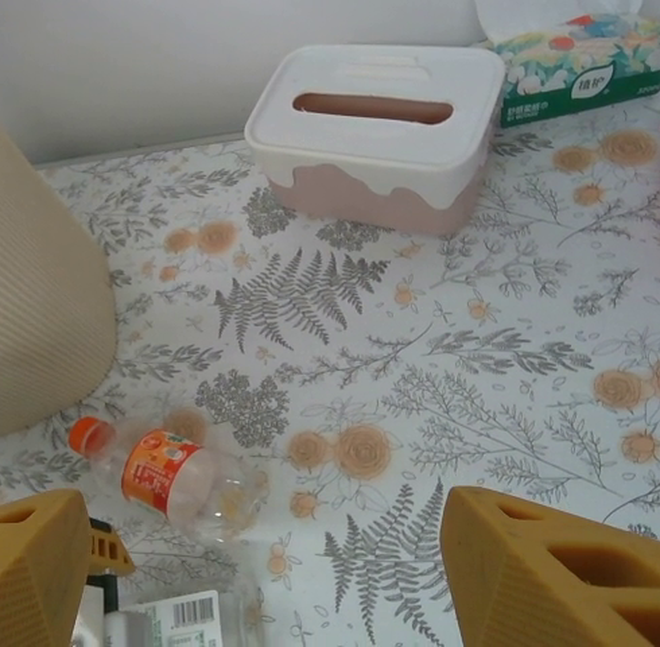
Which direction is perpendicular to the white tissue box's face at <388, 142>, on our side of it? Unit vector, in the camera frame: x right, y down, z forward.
(-0.20, -0.43, -0.88)

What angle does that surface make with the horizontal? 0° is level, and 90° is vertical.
1 degree

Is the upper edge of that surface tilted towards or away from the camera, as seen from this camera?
away

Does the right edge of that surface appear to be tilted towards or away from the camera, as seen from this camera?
towards

